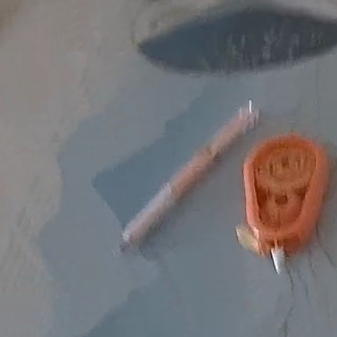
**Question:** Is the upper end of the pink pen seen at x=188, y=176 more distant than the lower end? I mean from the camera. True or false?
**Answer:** true

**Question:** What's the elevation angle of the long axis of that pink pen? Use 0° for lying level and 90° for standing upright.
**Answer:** 1 deg

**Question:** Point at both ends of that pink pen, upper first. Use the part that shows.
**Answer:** x=256, y=107 and x=123, y=248

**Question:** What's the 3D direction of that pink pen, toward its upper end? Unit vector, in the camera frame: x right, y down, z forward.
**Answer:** (0.65, -0.66, 0.37)

